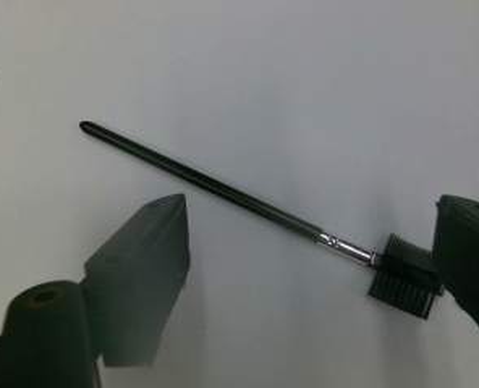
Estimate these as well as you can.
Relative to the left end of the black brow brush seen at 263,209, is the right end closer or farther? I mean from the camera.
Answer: Closer.
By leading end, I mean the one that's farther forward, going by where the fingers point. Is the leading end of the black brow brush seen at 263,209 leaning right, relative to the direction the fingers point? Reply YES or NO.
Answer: NO
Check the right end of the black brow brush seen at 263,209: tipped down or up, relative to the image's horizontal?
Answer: Down.
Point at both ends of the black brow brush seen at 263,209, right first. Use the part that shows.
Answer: 441,293 and 80,123
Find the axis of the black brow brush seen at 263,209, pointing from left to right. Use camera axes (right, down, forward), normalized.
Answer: [0.88, 0.41, -0.25]
